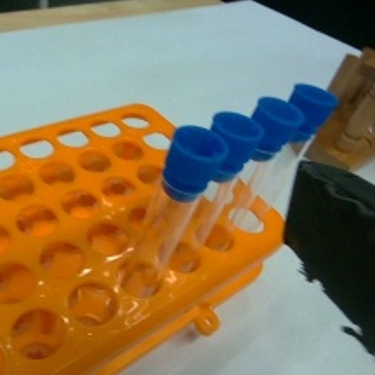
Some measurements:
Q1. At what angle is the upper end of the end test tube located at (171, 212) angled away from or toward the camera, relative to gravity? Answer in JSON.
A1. {"direction": "toward", "degrees": 1}

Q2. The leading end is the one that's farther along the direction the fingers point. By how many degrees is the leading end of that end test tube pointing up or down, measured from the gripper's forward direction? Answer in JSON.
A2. {"direction": "down", "degrees": 64}

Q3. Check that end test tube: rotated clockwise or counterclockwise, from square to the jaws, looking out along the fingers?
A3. Clockwise.

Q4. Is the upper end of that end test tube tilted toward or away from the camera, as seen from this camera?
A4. Toward.

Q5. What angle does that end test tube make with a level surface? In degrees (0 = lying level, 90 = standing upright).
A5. 88°.

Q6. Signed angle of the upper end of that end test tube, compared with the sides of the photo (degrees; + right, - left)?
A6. 24

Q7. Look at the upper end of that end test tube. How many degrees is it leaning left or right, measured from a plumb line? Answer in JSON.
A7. {"direction": "right", "degrees": 1}

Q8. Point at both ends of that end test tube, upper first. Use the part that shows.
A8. (207, 130) and (134, 296)

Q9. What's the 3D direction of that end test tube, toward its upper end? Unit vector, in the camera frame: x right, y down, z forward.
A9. [0.30, -0.68, -0.67]

